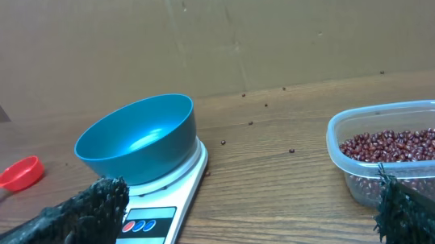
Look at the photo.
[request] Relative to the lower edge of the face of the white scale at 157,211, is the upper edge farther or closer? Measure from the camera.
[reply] farther
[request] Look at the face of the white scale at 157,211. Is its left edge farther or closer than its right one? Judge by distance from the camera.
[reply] farther
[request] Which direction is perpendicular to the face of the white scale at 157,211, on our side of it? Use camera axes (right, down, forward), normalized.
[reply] (-0.29, -0.78, -0.56)
